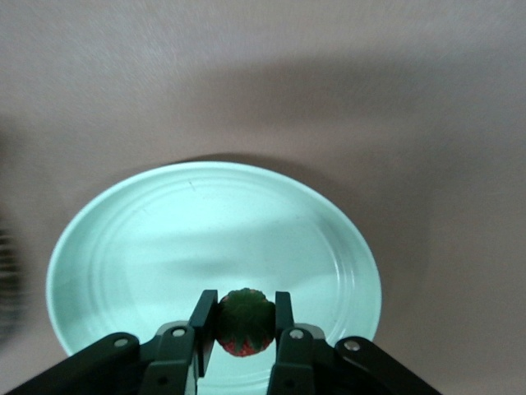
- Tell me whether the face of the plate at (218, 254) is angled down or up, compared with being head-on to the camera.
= Down
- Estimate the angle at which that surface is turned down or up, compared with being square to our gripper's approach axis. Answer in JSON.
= {"direction": "down", "degrees": 18}
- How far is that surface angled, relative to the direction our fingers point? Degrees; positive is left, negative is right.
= -1
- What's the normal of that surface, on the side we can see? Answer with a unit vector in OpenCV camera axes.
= x=0.01, y=0.38, z=-0.92
